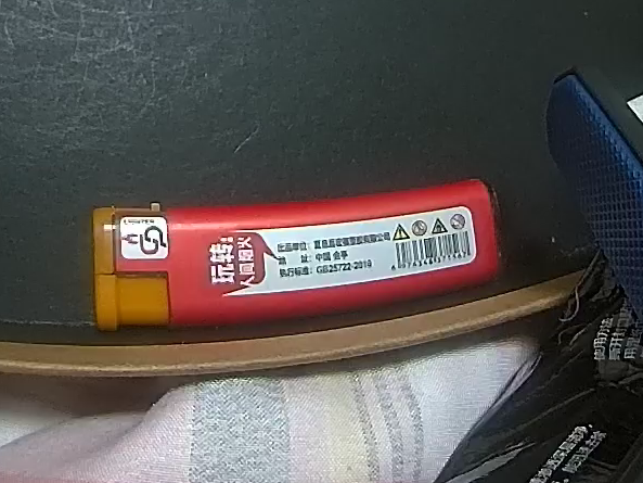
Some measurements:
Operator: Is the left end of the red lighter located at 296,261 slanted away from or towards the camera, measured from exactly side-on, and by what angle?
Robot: 17 deg towards
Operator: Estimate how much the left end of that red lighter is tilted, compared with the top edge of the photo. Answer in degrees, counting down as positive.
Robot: 5
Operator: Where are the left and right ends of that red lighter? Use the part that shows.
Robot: 93,266 and 497,233
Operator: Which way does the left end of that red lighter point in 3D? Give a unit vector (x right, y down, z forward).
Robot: [-0.95, 0.08, -0.31]
